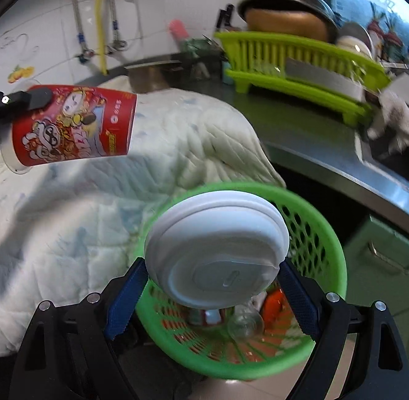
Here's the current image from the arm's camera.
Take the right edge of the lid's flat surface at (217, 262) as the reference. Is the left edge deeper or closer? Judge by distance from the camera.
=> closer
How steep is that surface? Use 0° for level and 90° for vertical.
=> 70 deg
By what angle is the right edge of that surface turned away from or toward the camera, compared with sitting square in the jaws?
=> 6 deg away from the camera
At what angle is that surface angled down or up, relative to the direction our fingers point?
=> 15 deg down
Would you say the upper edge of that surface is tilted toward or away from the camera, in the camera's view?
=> toward the camera
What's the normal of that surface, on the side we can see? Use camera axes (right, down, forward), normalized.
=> [0.07, 0.45, -0.89]
